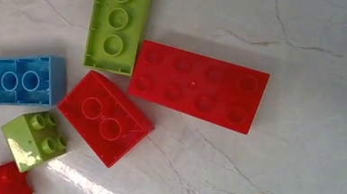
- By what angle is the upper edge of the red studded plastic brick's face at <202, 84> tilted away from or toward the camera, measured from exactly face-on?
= 0 degrees.
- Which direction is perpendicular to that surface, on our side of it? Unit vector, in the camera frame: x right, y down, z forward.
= x=-0.15, y=0.03, z=-0.99
